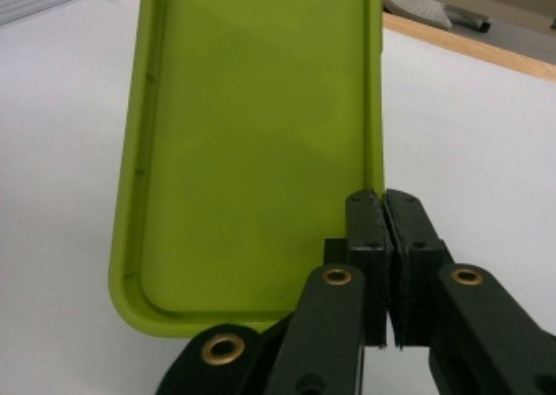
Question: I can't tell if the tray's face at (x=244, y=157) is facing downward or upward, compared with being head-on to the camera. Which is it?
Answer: up

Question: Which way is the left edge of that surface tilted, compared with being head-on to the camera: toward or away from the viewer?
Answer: away

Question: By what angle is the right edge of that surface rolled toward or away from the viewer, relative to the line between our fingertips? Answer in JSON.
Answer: {"direction": "away", "degrees": 3}

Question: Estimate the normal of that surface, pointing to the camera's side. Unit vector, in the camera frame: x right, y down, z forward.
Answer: [-0.13, -0.10, -0.99]

